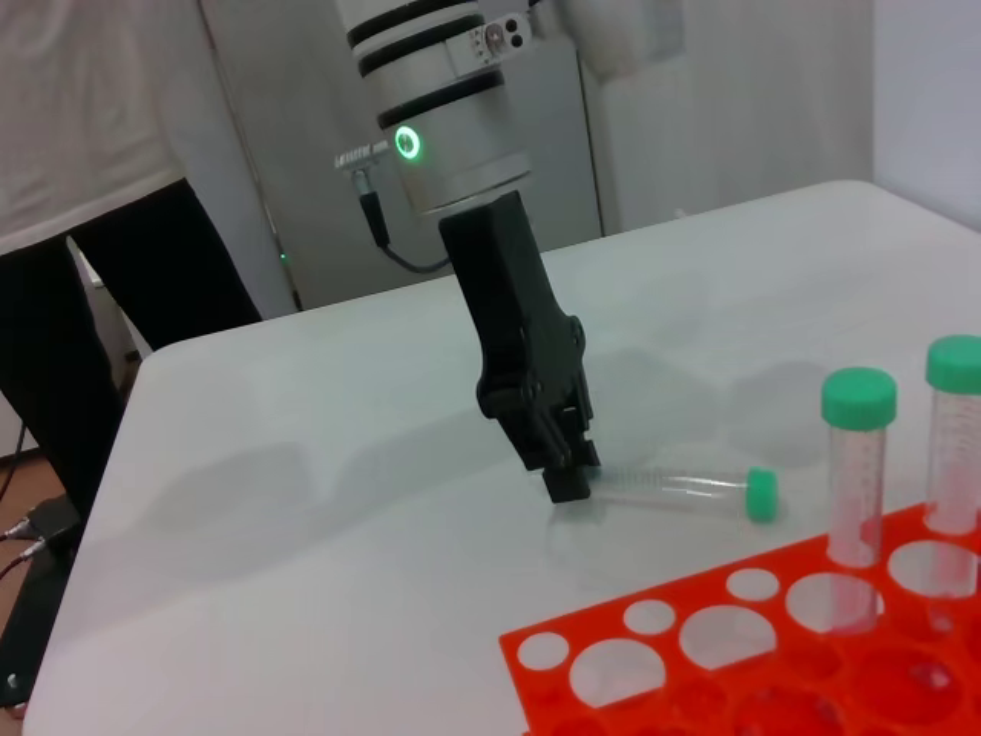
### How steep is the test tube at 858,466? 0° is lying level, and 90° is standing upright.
84 degrees

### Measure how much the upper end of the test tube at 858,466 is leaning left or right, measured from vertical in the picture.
4 degrees right

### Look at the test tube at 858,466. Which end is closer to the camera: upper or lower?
Upper

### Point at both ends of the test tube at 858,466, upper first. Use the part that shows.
865,368 and 852,566

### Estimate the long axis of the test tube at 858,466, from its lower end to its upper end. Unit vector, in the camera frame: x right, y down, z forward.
x=-0.17, y=-0.82, z=-0.55

